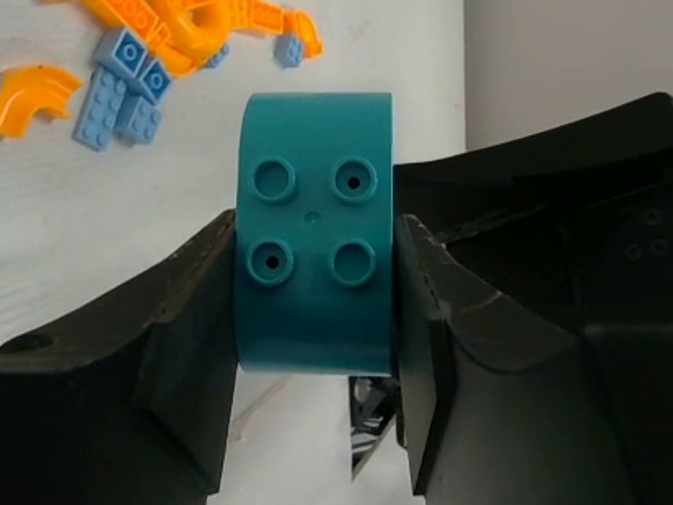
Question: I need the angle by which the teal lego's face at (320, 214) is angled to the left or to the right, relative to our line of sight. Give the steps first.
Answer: Normal (right, down, forward): [-0.01, -0.06, -1.00]
Result: left by 2 deg

